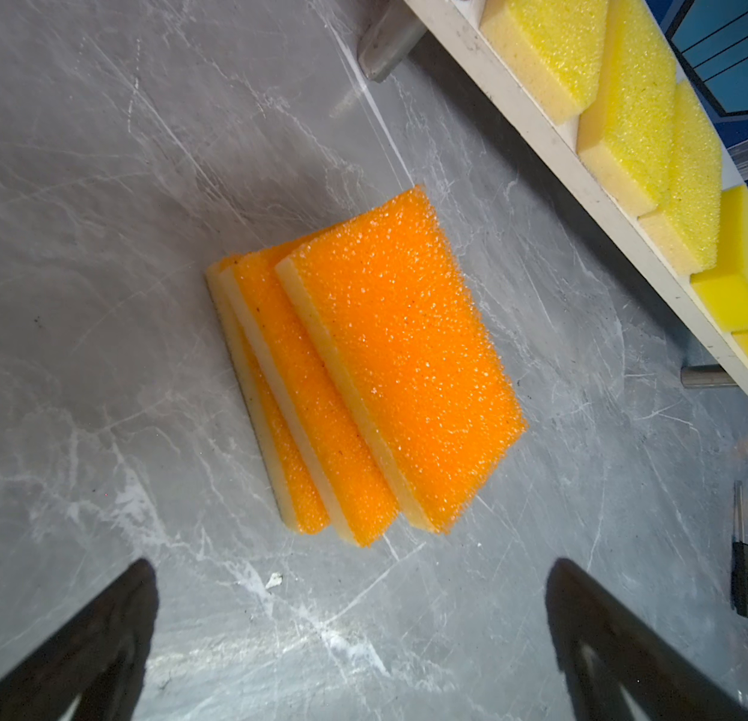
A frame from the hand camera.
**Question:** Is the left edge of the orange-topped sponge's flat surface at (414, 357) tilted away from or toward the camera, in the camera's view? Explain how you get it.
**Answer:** Normal (right, down, forward): [0.55, -0.08, -0.83]
Result: Toward the camera.

